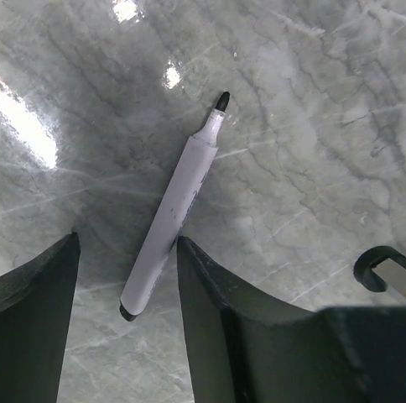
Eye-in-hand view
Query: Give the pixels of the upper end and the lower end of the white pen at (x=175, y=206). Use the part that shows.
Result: (x=227, y=92) and (x=124, y=318)
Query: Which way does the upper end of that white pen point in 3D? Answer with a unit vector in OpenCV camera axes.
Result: x=0.42, y=-0.87, z=-0.26
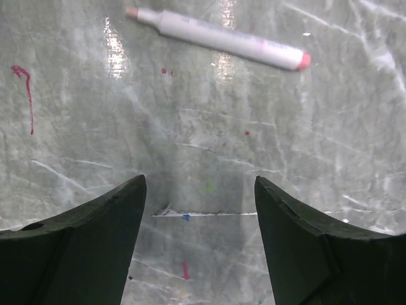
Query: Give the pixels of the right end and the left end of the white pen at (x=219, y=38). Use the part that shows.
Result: (x=308, y=66) and (x=126, y=10)
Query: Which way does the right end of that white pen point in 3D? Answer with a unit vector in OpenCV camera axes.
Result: x=0.97, y=0.23, z=0.13
